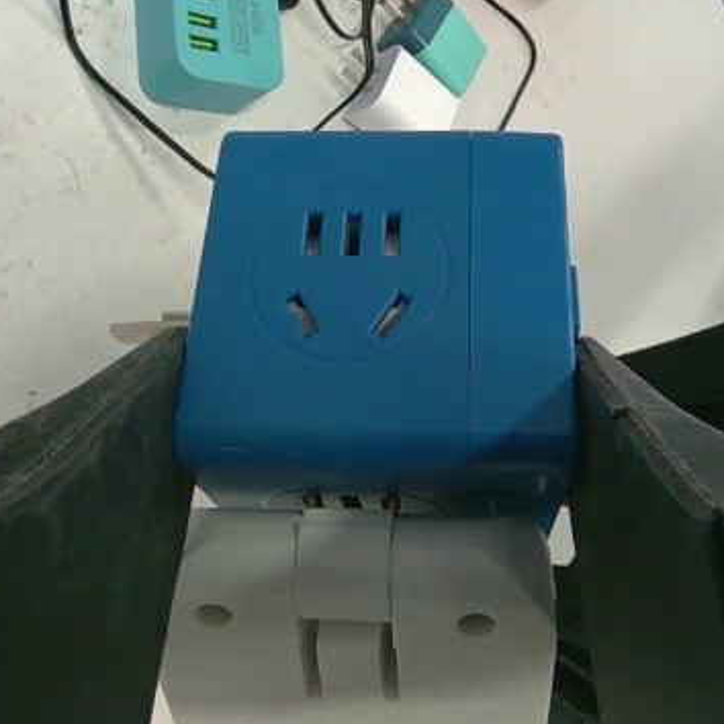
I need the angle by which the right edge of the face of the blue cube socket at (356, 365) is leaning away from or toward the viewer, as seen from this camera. toward the viewer by 6°
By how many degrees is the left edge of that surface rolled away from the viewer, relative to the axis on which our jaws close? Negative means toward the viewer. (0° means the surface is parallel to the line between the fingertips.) 2
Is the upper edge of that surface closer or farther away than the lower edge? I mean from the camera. farther away
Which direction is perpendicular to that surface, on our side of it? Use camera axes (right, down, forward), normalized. (-0.08, -0.39, -0.92)
